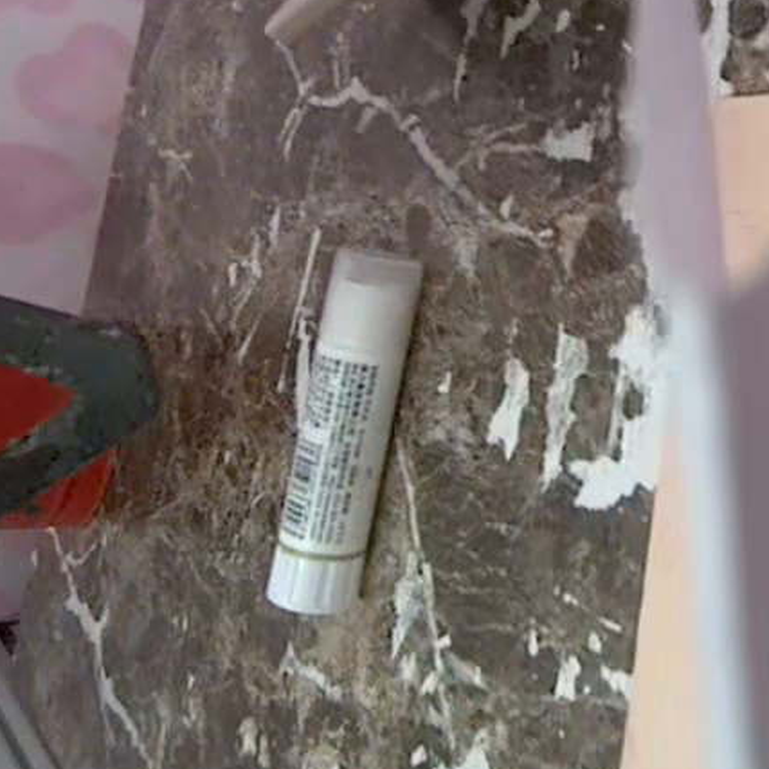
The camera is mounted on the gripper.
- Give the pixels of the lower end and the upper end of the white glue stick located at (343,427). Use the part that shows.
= (306,615) and (376,252)
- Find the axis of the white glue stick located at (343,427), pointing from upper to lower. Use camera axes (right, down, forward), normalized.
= [-0.16, 0.97, 0.18]
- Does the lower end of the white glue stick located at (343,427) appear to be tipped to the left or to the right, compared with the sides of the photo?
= left
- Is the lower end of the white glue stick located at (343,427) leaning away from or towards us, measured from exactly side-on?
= away
